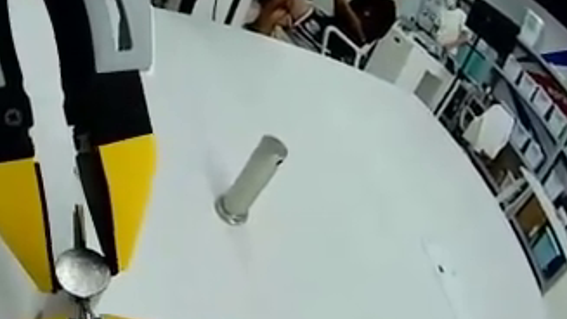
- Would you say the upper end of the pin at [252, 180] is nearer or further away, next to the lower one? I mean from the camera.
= Nearer
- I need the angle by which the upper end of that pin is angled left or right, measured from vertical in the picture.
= Right by 35 deg
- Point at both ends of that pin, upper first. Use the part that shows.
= [279, 139] and [223, 219]
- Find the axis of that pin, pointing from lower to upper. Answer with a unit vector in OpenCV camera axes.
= [0.52, -0.71, -0.48]
